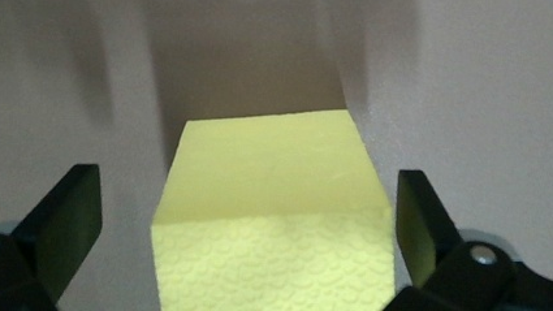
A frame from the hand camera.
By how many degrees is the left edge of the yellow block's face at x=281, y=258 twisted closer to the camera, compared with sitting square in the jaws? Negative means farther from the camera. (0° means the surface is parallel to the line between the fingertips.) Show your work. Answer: Normal (right, down, forward): [0.02, 0.40, -0.91]
Line between the fingertips: [1.00, -0.02, -0.02]
Result: 2
